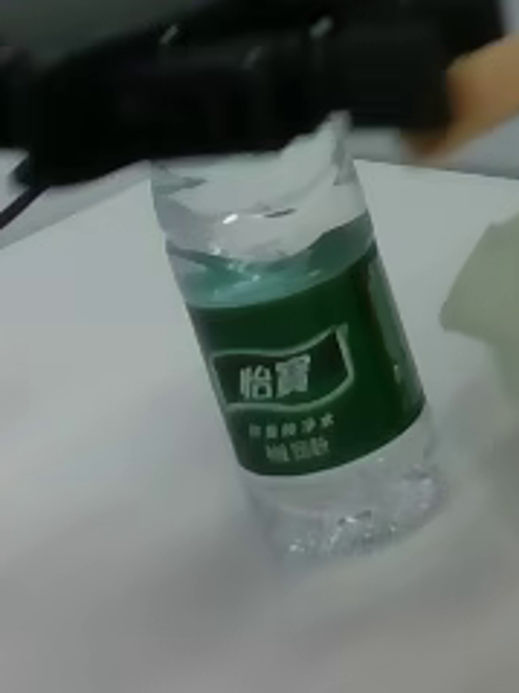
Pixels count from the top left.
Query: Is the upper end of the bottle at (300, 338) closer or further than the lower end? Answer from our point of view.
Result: closer
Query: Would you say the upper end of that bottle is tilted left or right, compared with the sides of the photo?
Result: left
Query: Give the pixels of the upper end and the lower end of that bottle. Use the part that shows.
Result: (236, 137) and (367, 550)
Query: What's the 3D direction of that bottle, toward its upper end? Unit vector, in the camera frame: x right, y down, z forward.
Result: x=-0.30, y=-0.89, z=-0.33
